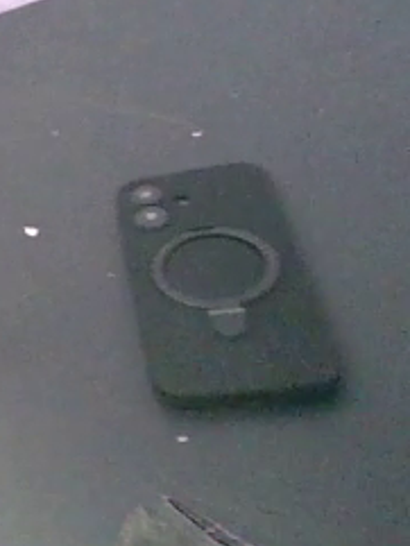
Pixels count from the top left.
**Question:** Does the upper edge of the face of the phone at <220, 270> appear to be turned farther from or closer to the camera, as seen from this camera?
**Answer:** farther

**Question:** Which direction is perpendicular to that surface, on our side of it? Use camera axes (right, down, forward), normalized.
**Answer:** [-0.03, -0.67, -0.74]

